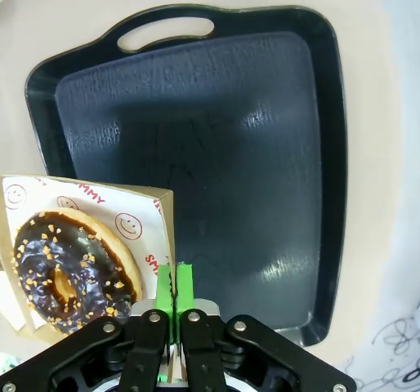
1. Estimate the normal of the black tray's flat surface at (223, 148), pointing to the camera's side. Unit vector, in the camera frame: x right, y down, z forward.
(-0.04, 0.39, -0.92)
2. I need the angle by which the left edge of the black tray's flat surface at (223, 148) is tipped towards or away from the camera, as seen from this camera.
0 degrees
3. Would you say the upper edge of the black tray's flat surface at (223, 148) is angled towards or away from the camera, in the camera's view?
towards
